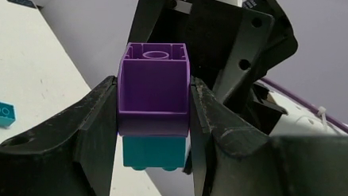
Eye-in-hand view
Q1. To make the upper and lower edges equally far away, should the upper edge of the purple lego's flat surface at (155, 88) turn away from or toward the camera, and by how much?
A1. turn it away from the camera by 3 degrees

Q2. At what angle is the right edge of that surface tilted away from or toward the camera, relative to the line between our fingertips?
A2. 0 degrees

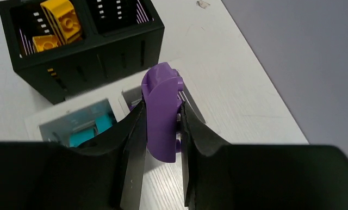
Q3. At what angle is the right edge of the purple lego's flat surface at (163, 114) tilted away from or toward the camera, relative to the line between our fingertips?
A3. away by 5 degrees

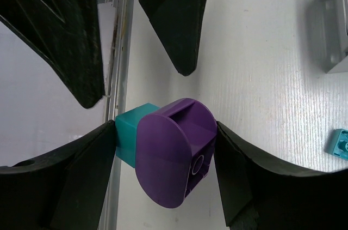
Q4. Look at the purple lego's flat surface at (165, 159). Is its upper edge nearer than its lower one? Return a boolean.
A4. true

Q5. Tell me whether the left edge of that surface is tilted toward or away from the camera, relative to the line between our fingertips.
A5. away

